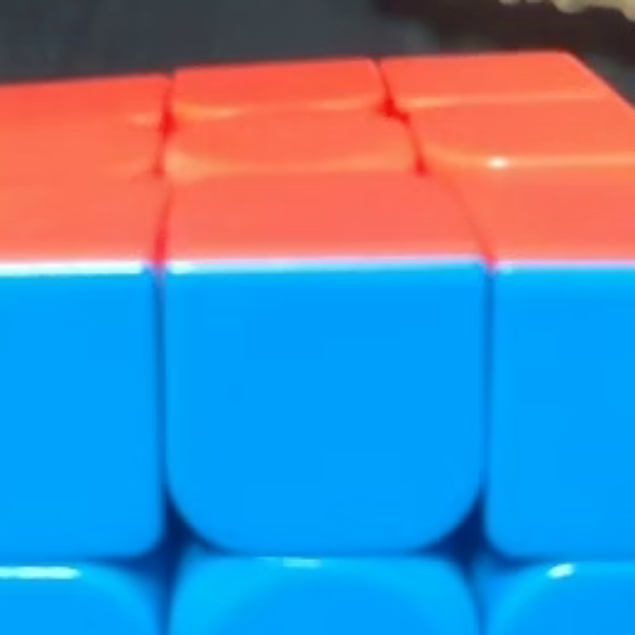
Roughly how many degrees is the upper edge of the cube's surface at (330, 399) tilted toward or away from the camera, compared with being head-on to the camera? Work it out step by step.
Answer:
Normal (right, down, forward): [0.08, 0.36, -0.93]
Result: Toward by 24°.
